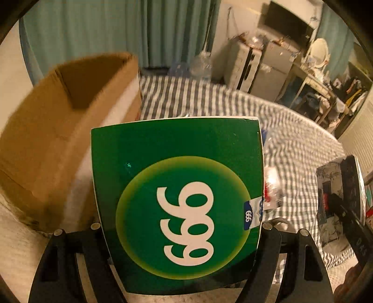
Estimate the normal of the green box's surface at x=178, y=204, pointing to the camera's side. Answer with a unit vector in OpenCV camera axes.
x=0.06, y=-0.14, z=-0.99
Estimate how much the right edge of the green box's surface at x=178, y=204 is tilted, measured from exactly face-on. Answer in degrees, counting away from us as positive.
0
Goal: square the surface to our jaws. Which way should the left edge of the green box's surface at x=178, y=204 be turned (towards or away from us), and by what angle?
0°
